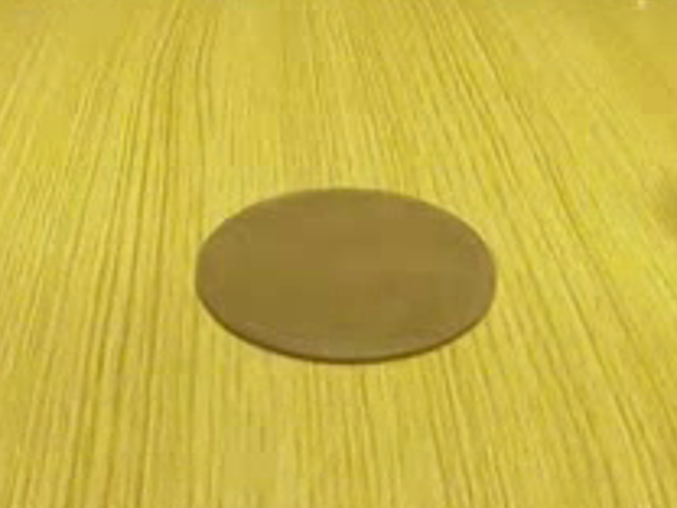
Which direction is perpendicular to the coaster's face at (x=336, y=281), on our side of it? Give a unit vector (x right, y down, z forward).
x=0.01, y=-0.80, z=-0.60
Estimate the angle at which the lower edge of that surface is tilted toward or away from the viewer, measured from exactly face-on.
51 degrees toward the viewer
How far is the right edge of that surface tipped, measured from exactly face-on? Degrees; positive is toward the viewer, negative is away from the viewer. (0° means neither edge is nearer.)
-1
